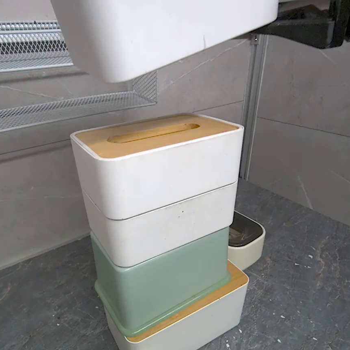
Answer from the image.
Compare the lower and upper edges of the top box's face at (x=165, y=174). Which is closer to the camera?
Upper.
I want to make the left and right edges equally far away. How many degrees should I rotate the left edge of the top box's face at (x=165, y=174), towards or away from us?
Turn it 33 degrees away from us.
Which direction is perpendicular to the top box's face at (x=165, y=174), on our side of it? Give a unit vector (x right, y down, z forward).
(0.54, 0.33, -0.78)
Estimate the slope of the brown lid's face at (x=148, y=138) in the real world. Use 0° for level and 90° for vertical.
1 degree.
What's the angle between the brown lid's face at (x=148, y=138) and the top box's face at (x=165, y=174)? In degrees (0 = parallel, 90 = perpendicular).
89 degrees.
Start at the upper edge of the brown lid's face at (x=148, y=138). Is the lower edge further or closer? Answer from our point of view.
Closer.
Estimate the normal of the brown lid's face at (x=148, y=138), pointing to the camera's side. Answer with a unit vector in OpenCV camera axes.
(-0.03, -0.92, -0.38)
